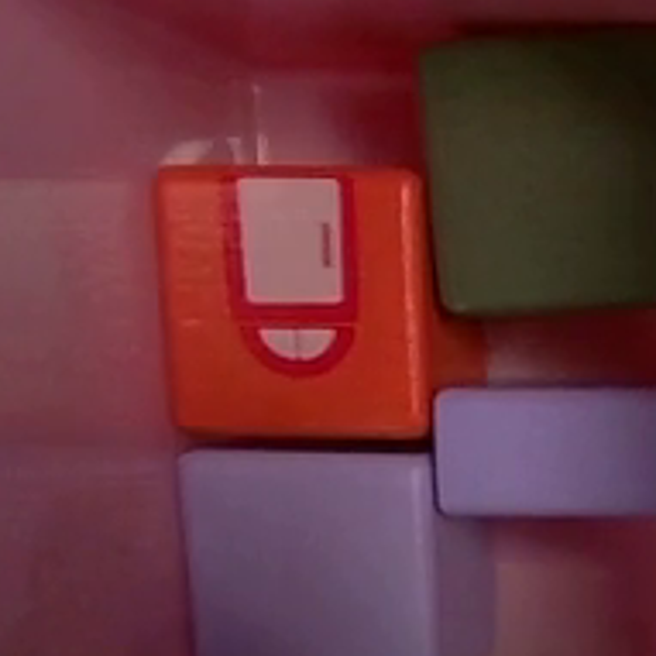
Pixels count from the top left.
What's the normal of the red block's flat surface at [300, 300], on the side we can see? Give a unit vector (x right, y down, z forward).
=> [-0.26, 0.02, -0.97]
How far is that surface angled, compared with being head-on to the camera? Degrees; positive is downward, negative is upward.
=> 0
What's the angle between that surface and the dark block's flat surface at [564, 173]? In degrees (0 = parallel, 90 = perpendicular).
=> 5 deg
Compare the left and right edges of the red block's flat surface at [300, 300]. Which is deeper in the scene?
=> The left edge
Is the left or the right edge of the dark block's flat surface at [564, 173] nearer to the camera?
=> The right edge
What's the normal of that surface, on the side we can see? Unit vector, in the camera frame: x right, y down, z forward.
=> [-0.32, 0.07, -0.95]
